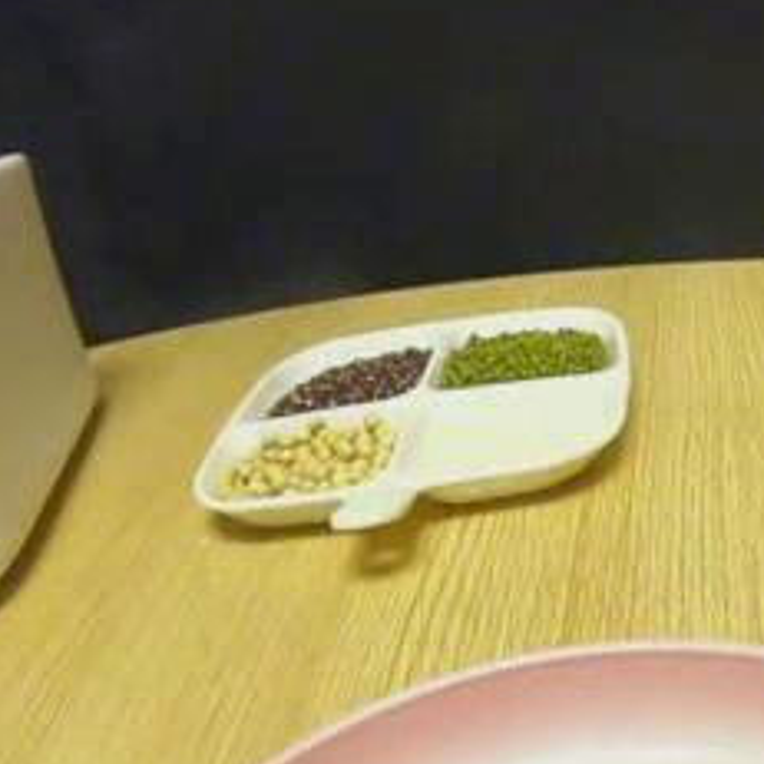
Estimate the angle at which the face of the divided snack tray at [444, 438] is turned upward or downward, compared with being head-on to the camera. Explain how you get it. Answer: Normal (right, down, forward): (-0.22, -0.90, -0.38)
Result: Up by 63 deg
